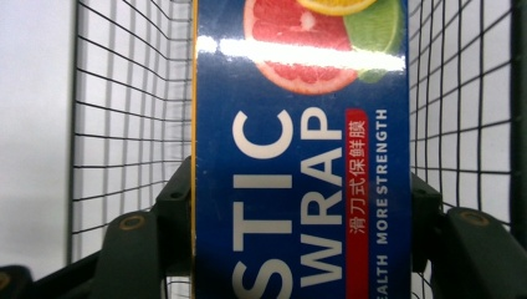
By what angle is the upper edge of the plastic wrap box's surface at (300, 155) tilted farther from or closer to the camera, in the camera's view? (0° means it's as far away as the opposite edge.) 2 degrees closer to the camera
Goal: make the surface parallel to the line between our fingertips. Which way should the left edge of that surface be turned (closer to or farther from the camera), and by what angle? Turn it 2 degrees closer to the camera
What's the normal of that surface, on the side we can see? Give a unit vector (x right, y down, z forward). (-0.02, 0.01, -1.00)
